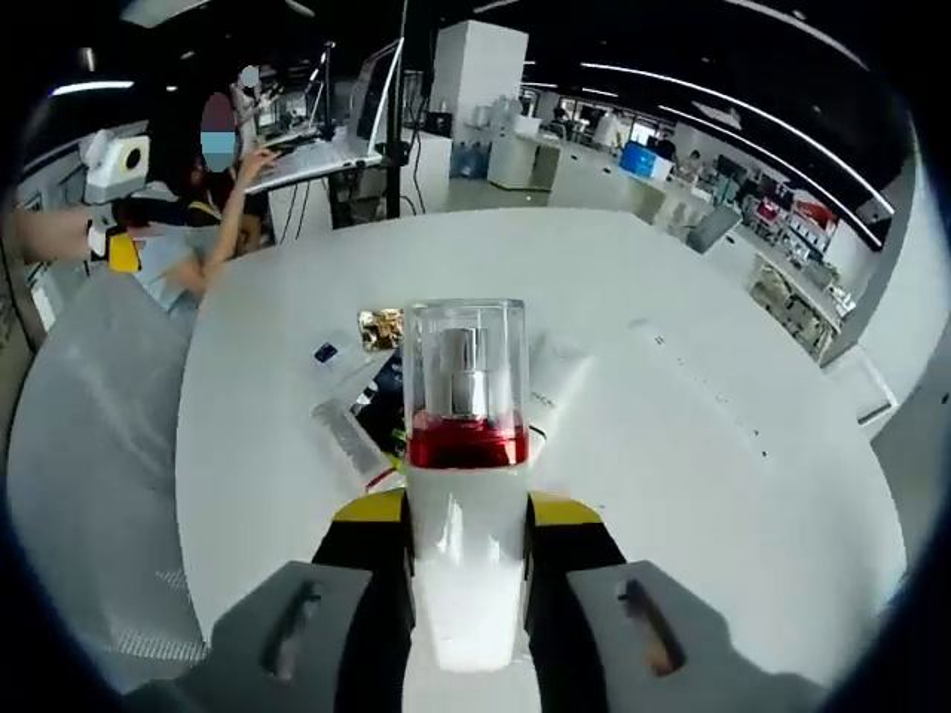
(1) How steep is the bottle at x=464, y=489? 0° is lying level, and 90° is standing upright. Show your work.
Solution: Ends: upper x=451, y=300; lower x=481, y=671
Axis, lower to upper (right, down, forward): x=-0.07, y=-1.00, z=0.06
Up: x=0.11, y=-0.70, z=-0.70
Result: 41°.
